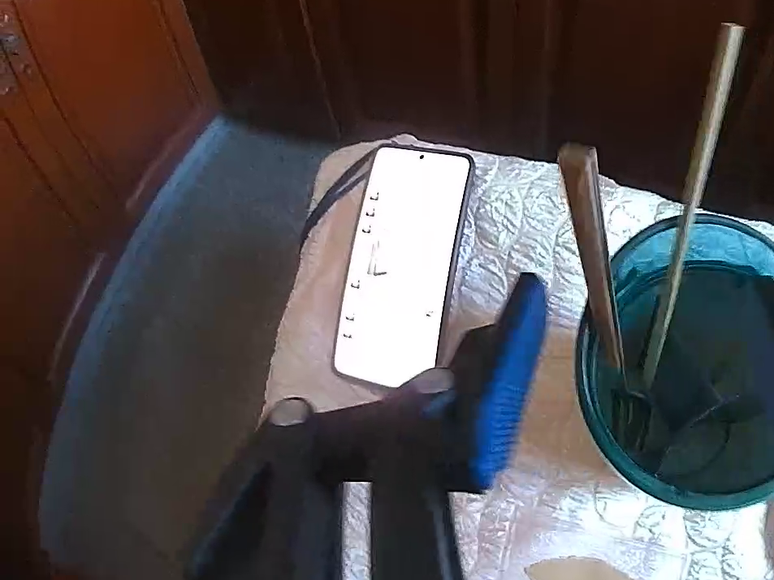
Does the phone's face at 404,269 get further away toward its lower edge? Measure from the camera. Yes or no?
No

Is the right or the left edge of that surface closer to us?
Right

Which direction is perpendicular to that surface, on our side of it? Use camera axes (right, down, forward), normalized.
x=-0.37, y=-0.12, z=-0.92

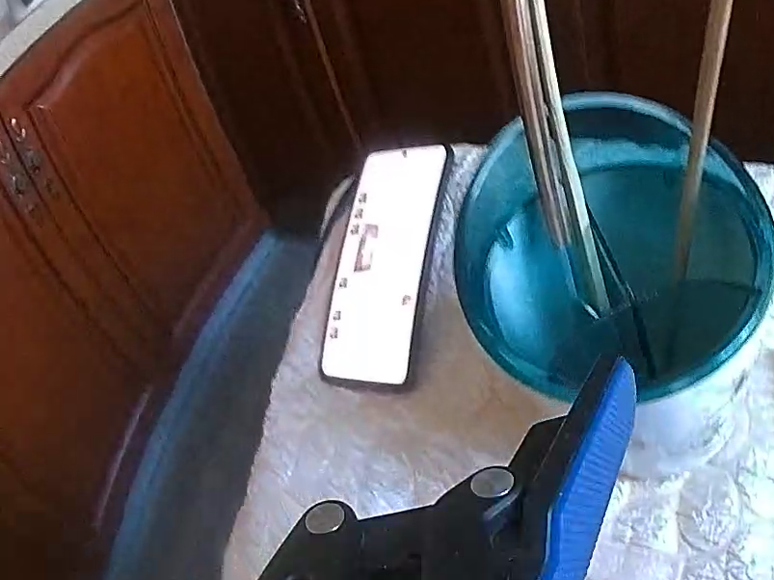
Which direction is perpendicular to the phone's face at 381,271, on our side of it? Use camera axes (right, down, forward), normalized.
x=-0.56, y=-0.32, z=-0.76

